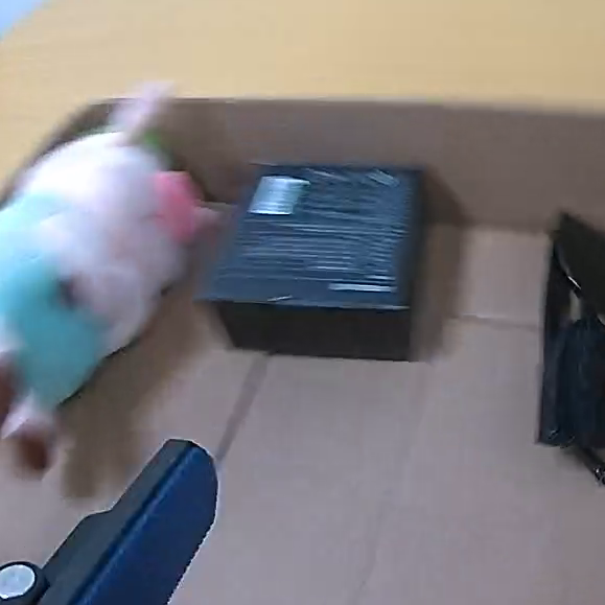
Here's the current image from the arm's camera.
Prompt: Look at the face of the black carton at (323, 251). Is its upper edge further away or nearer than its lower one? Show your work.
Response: Normal (right, down, forward): x=-0.21, y=-0.59, z=-0.78
Result: further away

